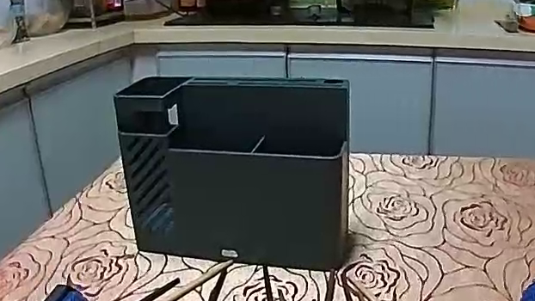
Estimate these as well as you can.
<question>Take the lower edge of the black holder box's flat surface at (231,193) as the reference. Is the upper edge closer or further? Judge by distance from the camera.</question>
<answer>Closer.</answer>
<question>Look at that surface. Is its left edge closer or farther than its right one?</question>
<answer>Farther.</answer>
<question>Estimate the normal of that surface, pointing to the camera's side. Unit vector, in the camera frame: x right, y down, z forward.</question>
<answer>x=-0.26, y=0.36, z=-0.89</answer>
